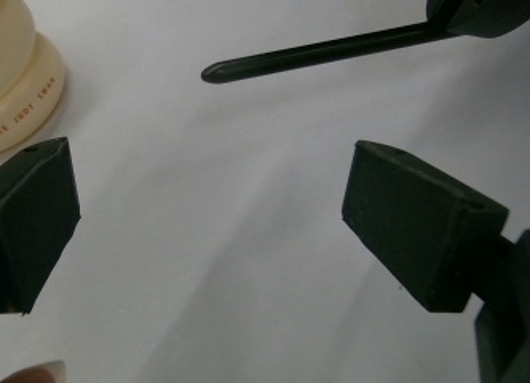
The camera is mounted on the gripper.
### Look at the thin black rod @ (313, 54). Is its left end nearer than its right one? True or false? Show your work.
Ends: left (201, 77); right (454, 25)
Axis, right to left (right, down, forward): x=-0.93, y=0.23, z=-0.28
Result: true

